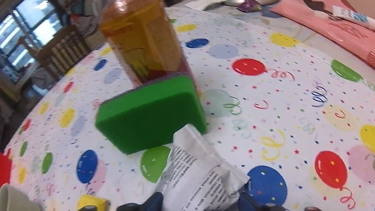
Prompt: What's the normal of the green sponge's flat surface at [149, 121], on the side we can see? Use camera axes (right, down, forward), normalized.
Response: x=0.08, y=0.69, z=-0.72

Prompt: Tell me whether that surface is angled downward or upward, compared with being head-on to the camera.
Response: down

